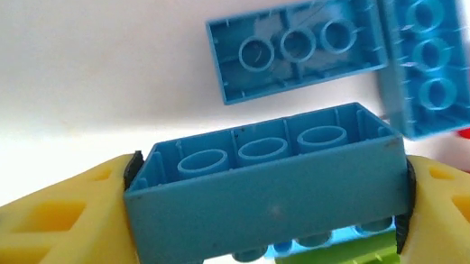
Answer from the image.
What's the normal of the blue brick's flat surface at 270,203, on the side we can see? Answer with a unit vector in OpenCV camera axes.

(-0.05, 0.26, -0.97)

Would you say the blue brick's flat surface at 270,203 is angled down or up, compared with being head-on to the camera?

down

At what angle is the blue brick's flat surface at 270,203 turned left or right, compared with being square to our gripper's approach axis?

right by 4 degrees

